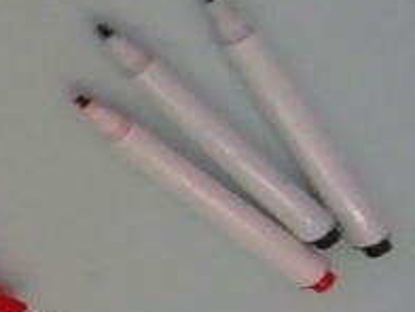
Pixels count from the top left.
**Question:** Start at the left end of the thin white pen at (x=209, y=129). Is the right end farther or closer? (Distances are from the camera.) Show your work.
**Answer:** Ends: right (x=330, y=245); left (x=97, y=23)
Axis, left to right (right, down, forward): (0.64, 0.68, 0.36)
Result: farther

